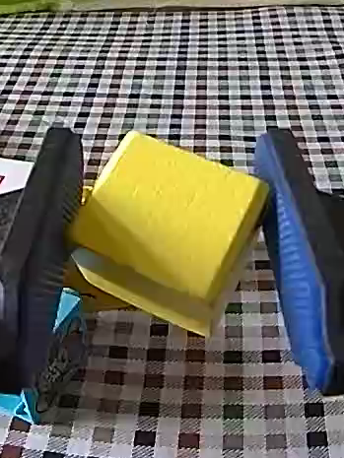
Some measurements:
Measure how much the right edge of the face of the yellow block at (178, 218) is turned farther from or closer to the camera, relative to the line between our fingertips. Closer by 3°
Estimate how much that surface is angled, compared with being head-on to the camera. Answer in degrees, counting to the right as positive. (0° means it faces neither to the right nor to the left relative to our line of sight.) -2
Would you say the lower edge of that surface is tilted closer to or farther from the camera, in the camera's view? Closer
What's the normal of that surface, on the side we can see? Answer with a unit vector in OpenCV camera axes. [-0.04, -0.29, -0.95]
